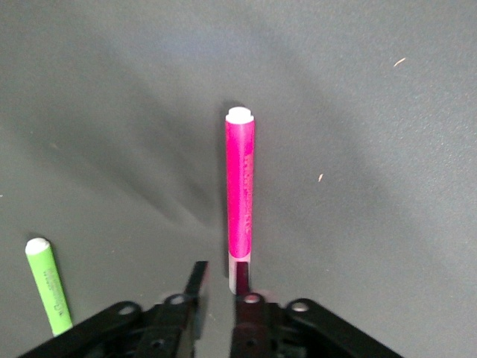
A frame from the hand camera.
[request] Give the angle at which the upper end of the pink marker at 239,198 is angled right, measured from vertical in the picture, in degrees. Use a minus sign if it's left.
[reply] 1
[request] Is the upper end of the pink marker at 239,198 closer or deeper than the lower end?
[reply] Closer.
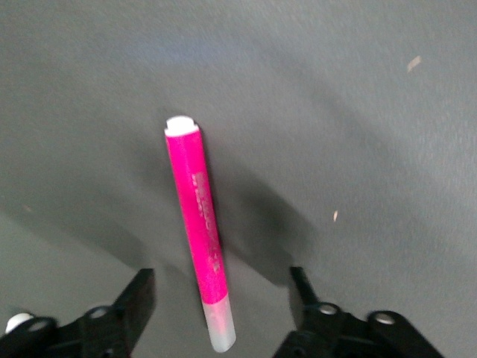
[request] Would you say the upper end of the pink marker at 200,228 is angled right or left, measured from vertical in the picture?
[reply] Left.
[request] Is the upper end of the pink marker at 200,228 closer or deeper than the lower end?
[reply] Closer.
